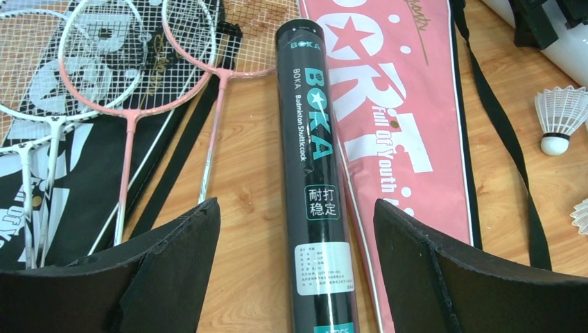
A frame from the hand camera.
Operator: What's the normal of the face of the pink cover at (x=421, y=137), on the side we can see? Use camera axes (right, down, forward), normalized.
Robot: x=0.08, y=-0.38, z=-0.92
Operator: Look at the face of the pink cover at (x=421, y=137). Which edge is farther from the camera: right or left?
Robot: right
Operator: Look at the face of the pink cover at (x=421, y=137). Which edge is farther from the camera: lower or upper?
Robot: upper
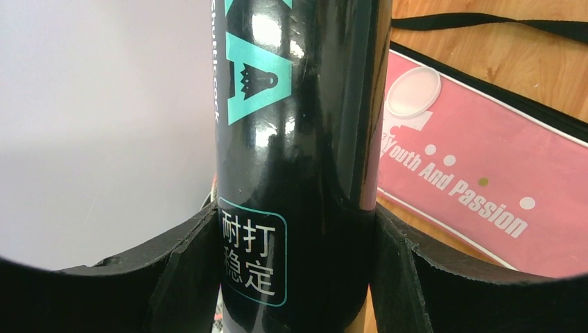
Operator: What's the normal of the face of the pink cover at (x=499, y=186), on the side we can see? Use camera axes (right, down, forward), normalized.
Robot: x=-0.74, y=-0.35, z=-0.58
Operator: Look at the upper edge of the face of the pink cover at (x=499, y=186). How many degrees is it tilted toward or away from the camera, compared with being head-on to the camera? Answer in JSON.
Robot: {"direction": "away", "degrees": 19}
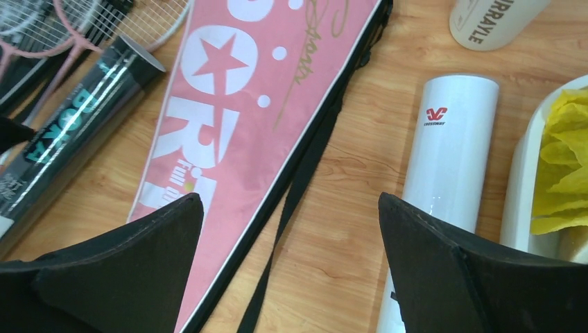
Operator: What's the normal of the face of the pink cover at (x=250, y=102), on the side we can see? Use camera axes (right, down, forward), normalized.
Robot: x=-0.22, y=-0.11, z=-0.97
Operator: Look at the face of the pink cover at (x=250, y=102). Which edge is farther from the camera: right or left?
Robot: left
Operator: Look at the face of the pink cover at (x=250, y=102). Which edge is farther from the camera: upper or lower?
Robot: upper
